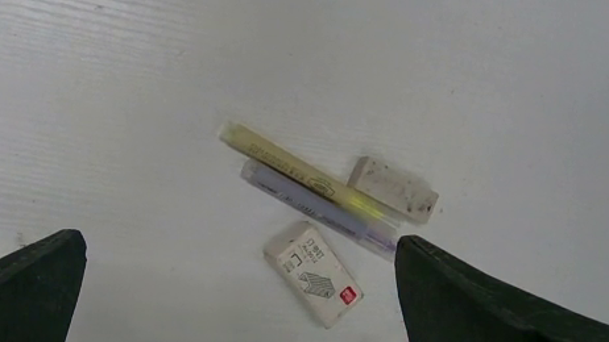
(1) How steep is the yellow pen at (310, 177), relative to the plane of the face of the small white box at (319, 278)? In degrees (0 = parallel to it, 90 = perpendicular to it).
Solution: 0°
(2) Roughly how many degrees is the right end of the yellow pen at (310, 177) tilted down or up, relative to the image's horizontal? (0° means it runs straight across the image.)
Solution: down by 29°
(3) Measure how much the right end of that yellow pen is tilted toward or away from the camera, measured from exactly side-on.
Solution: away by 23°
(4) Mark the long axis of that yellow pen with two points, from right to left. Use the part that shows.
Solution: (398, 226) and (223, 129)
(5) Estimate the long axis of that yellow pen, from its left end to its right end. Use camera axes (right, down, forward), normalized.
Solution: [0.81, 0.46, 0.36]
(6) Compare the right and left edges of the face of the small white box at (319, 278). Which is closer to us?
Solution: left
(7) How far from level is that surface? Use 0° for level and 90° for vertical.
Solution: 2°
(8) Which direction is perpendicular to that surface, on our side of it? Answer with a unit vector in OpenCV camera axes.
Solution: [0.40, 0.01, -0.91]
